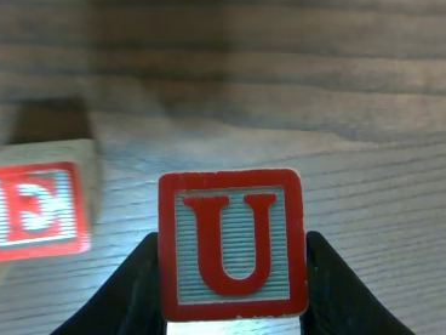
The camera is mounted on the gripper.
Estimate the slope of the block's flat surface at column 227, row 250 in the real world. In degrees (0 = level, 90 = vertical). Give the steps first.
Normal (right, down, forward): [-0.03, -0.03, -1.00]
Up: [0.16, 0.27, -0.95]
Result: 21°

